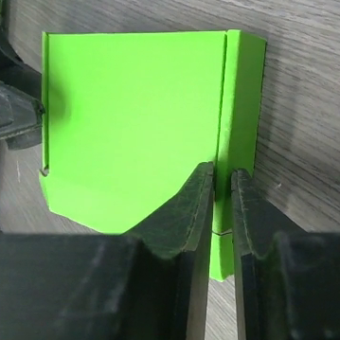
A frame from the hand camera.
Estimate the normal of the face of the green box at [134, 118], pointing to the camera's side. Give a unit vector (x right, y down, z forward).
x=-0.68, y=0.16, z=-0.72
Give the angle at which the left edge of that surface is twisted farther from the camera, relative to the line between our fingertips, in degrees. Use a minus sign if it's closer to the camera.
34
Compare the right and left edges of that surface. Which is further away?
Left
